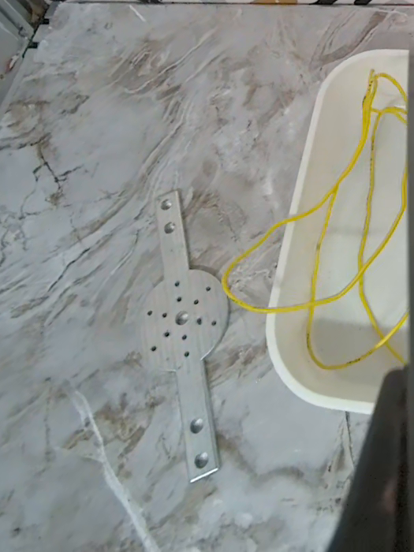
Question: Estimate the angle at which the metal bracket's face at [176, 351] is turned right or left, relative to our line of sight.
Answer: left by 26 deg

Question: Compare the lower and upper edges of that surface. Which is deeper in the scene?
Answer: upper

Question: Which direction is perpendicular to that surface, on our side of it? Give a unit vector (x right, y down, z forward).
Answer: x=-0.39, y=-0.27, z=-0.88

